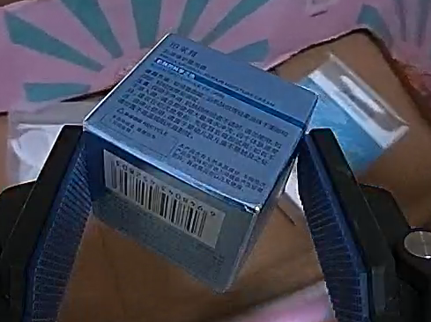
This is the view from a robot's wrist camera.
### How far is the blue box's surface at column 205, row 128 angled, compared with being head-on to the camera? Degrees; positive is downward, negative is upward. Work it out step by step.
Normal (right, down, forward): x=0.08, y=-0.49, z=-0.87
Result: -33

